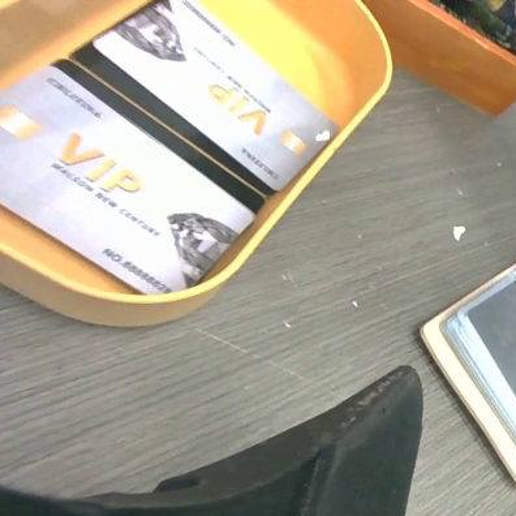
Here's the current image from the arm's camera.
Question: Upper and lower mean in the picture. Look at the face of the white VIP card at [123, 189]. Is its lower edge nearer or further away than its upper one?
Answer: Nearer

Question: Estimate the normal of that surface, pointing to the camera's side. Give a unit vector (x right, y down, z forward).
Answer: (0.28, -0.36, -0.89)

